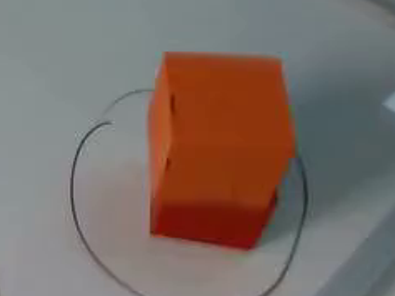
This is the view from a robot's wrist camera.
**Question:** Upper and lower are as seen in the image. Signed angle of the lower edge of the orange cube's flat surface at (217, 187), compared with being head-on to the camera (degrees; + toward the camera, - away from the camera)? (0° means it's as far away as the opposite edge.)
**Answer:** -61

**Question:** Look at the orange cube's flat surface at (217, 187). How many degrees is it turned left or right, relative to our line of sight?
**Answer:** 2° left

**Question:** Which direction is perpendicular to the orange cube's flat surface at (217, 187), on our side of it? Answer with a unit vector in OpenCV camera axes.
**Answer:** [-0.03, 0.85, -0.52]

